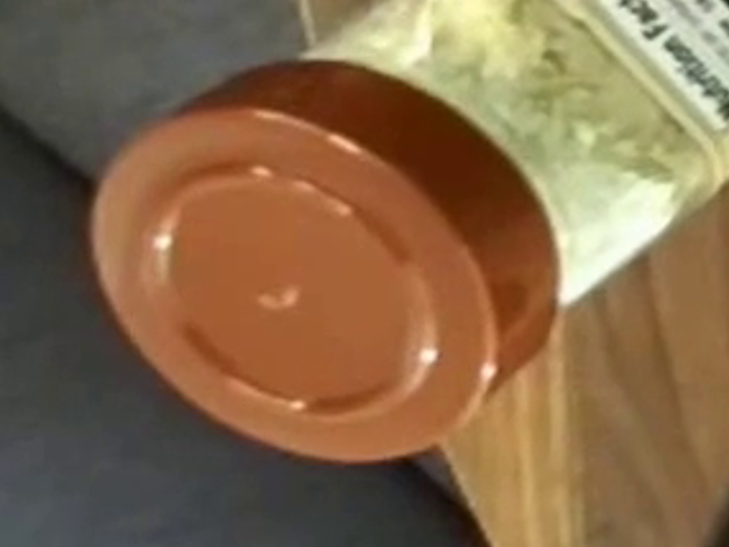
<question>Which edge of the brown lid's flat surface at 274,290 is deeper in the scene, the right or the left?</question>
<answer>Left</answer>
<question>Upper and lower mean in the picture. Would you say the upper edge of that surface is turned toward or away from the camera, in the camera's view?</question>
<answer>Toward</answer>
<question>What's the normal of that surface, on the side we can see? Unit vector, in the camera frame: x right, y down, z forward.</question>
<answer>x=-0.56, y=0.50, z=-0.66</answer>
